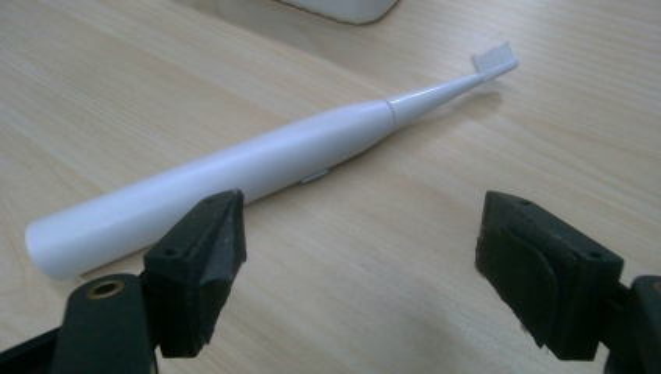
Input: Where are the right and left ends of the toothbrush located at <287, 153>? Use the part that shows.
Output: <517, 63> and <29, 254>
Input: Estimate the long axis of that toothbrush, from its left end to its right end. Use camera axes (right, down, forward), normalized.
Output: (0.90, -0.38, 0.23)
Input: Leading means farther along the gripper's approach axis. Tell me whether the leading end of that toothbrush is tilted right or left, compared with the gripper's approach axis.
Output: right
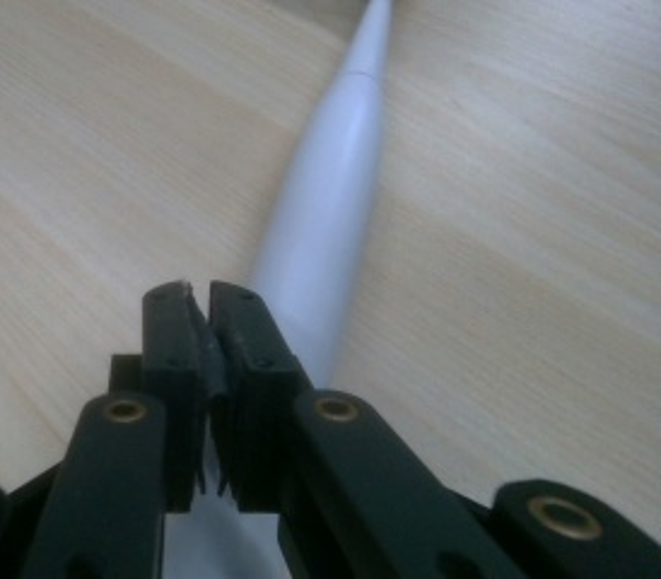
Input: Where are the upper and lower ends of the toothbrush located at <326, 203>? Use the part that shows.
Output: <369, 0> and <288, 380>
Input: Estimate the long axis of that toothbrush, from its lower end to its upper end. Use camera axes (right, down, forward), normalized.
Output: (0.15, -0.84, 0.53)
